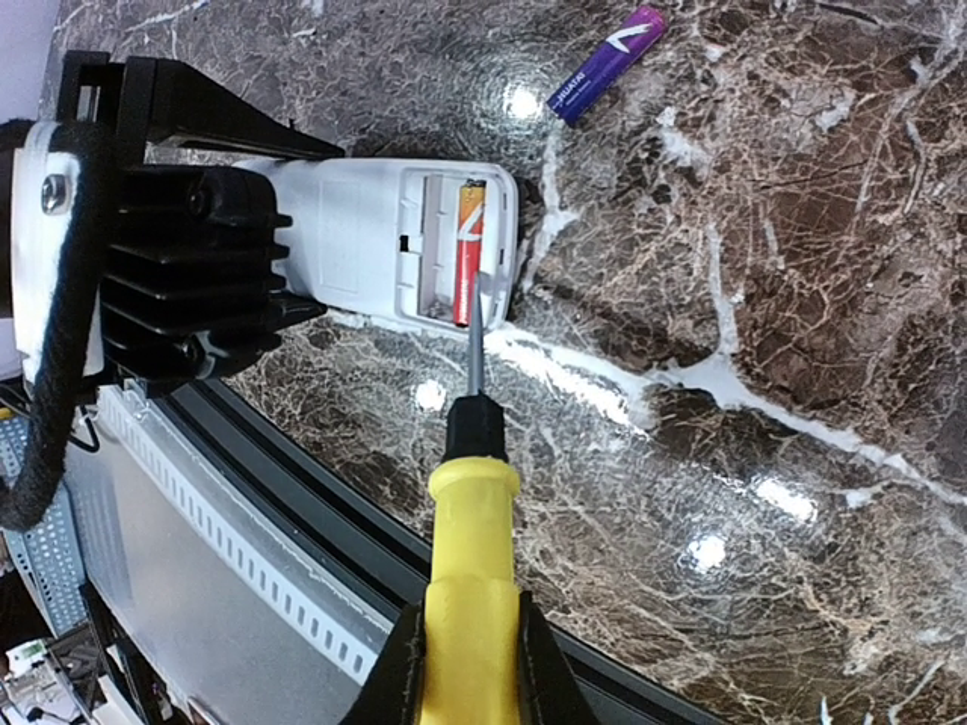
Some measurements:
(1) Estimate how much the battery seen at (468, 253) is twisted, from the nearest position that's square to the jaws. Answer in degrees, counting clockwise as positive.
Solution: 5
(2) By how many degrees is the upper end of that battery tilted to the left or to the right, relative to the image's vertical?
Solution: Right by 4°.
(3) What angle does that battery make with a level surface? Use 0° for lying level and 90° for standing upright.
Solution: 1°.
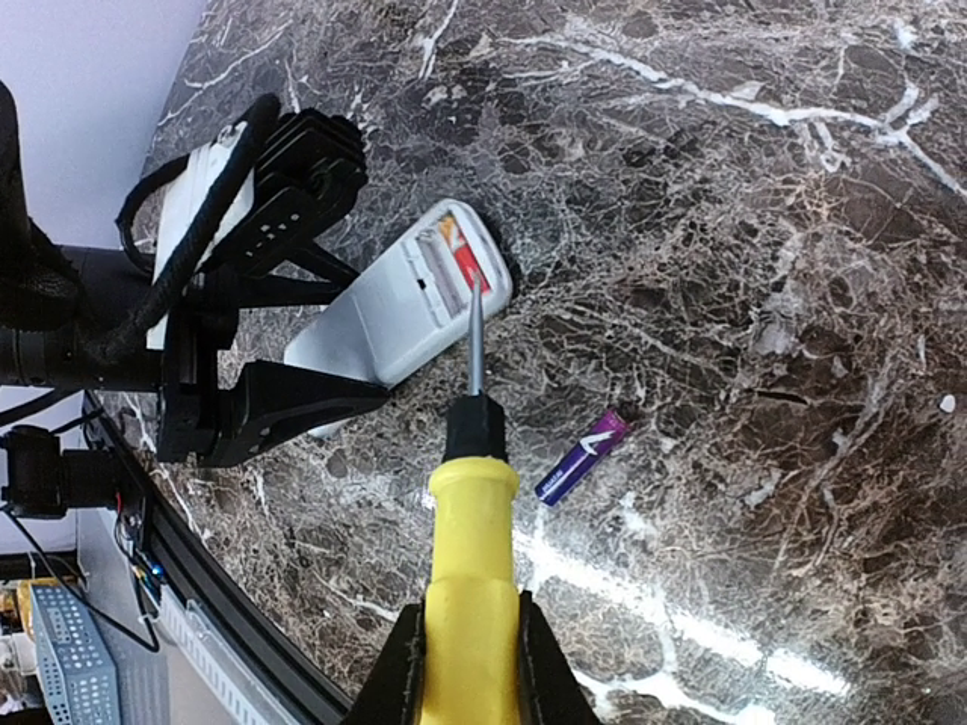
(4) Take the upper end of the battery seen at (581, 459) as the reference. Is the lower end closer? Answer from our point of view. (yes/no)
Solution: No.
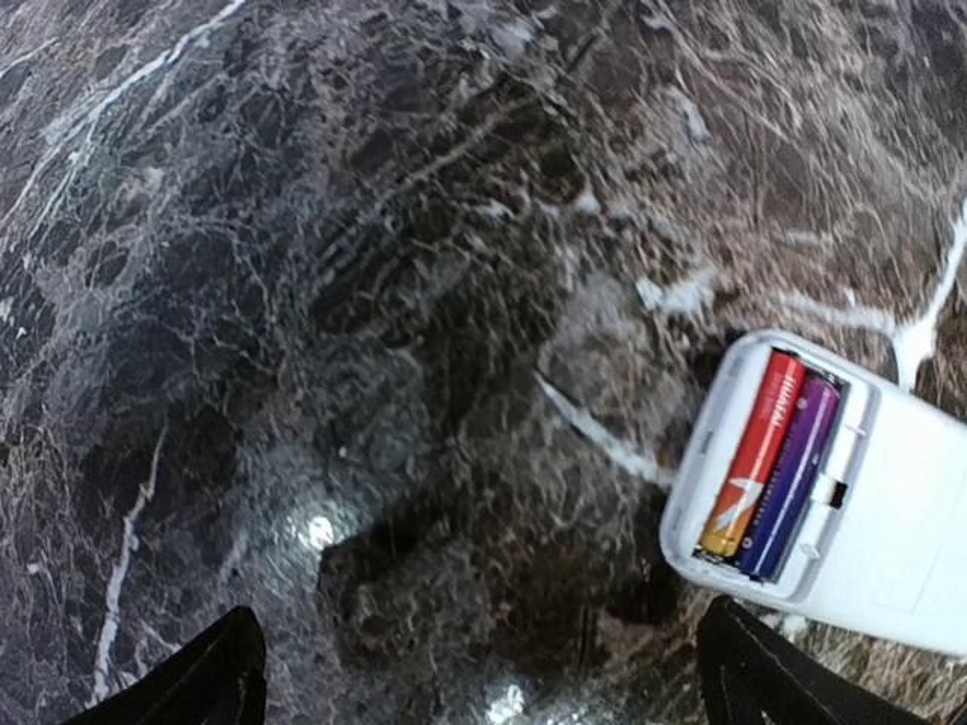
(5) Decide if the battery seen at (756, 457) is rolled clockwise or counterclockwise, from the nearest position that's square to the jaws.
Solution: CW.
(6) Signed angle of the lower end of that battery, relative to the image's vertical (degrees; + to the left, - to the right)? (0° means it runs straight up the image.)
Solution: 22
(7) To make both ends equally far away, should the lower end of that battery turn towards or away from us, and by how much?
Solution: Turn it away from us by 2°.
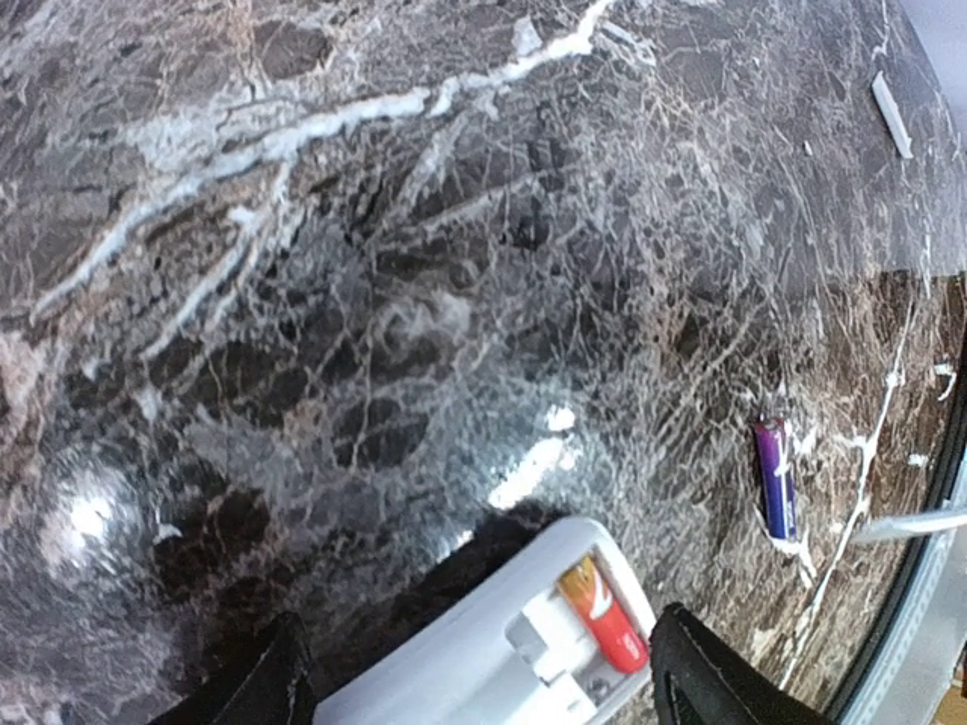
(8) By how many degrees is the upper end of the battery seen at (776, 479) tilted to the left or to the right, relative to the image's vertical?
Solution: Left by 6°.
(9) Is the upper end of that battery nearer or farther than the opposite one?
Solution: Nearer.
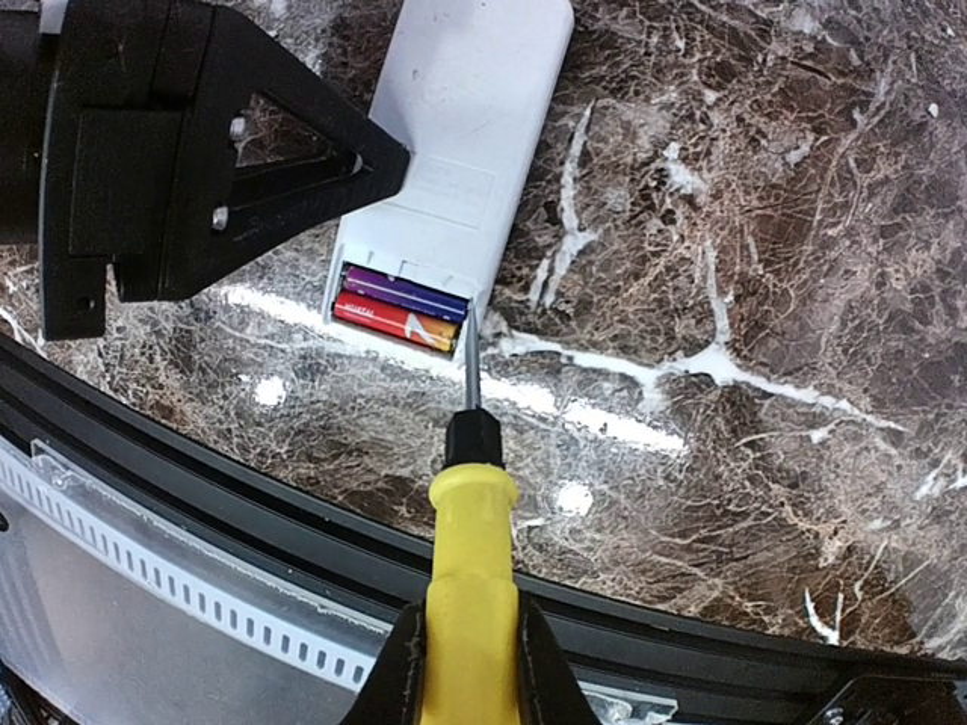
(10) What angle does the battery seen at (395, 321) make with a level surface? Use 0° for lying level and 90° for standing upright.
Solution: 2°.
